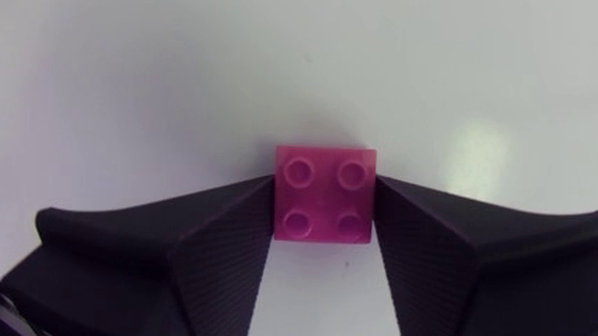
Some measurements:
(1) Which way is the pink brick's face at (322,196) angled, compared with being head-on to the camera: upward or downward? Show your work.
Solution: Normal (right, down, forward): [-0.11, 0.17, -0.98]
Result: Downward.
